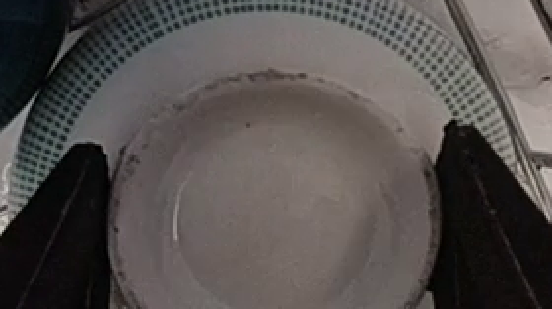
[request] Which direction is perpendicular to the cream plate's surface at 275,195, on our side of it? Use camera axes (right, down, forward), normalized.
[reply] (0.09, 0.20, -0.98)
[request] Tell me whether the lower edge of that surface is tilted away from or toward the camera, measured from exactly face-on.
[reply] Away from the camera
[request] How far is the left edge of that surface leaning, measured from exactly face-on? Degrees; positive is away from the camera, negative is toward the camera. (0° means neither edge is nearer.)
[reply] -5
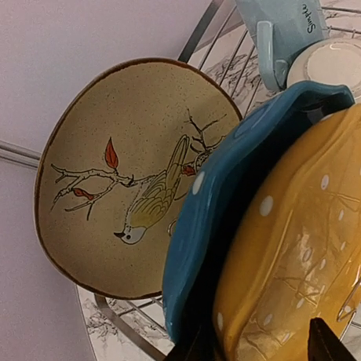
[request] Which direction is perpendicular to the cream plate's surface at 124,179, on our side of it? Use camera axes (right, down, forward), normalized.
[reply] (0.59, 0.22, -0.78)
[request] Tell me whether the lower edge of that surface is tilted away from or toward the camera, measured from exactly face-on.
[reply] Away from the camera
